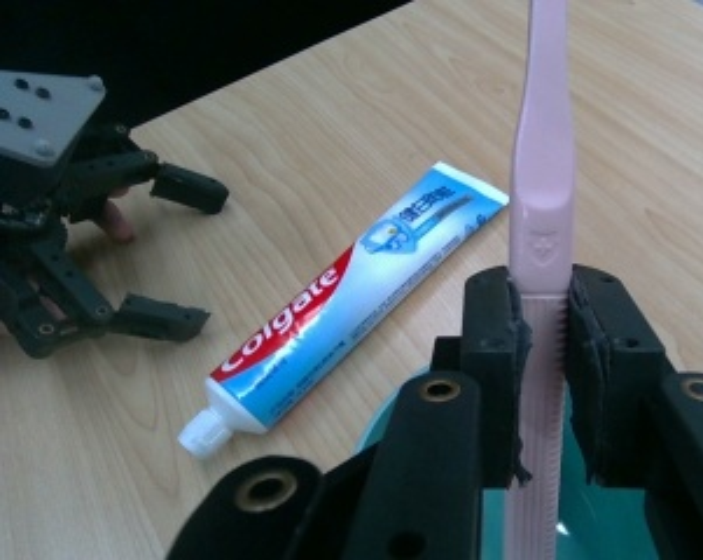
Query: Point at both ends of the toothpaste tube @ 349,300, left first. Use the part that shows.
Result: 192,453 and 482,169
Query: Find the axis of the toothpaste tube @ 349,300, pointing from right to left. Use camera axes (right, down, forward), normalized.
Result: x=-0.67, y=0.67, z=-0.32
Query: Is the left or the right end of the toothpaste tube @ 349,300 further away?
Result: The right end
